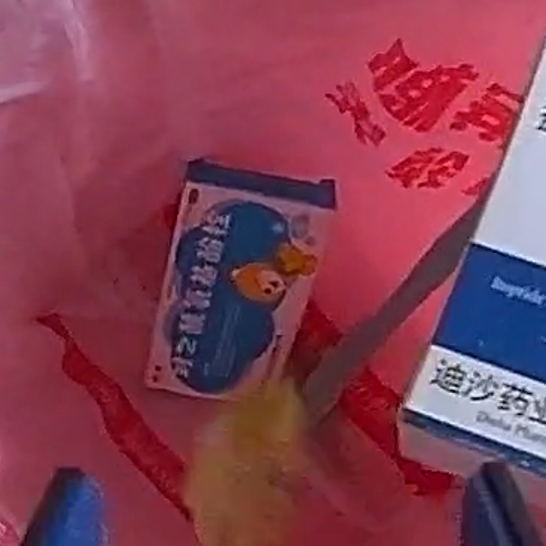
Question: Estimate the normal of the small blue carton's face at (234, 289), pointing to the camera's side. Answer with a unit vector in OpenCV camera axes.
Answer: x=0.01, y=0.55, z=-0.84

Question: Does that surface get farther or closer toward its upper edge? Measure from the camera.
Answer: closer

